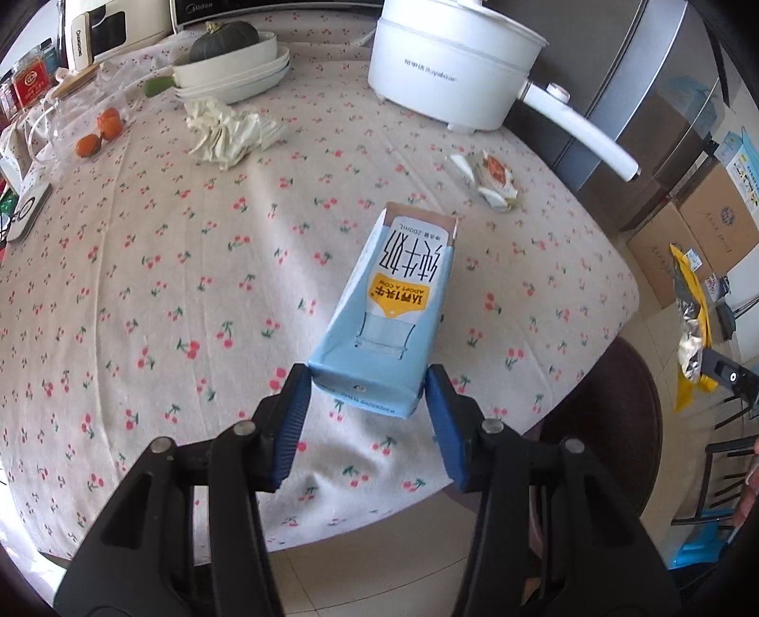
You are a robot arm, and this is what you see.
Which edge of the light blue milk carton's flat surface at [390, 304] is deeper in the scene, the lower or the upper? Upper
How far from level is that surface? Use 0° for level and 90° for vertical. 9 deg
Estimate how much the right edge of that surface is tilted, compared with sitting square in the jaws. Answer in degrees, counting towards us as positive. -2
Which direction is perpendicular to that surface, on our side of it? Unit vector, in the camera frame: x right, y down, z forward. (0.09, -0.55, -0.83)
